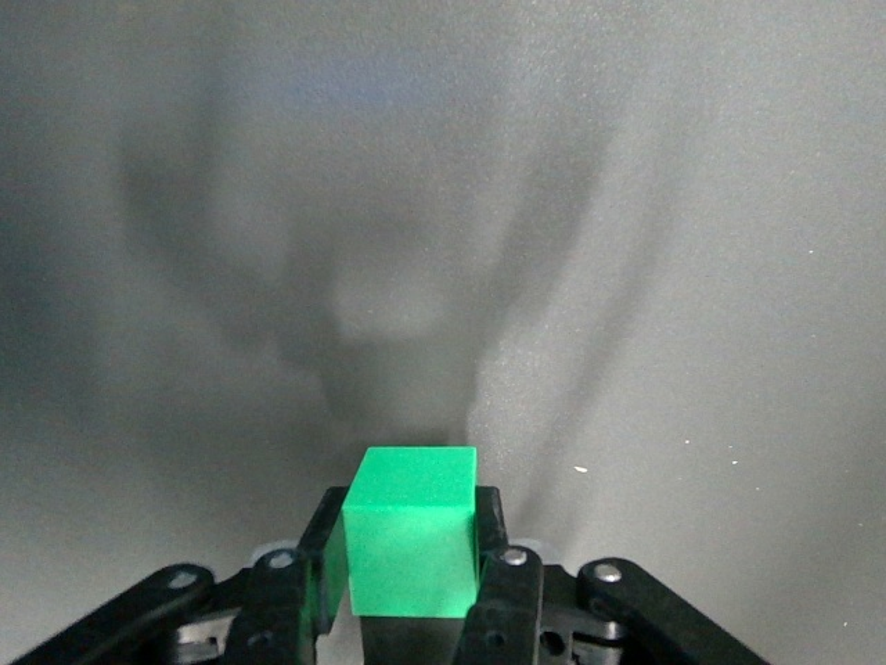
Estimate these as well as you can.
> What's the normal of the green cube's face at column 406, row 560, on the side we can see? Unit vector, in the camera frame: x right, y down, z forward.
x=-0.09, y=0.20, z=-0.97
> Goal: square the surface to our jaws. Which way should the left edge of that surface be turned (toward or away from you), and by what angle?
turn it toward me by 5°
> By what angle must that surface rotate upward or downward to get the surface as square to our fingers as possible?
turn it up by 7°
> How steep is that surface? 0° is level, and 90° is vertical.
11°
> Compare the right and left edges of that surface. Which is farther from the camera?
left
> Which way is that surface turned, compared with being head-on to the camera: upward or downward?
down
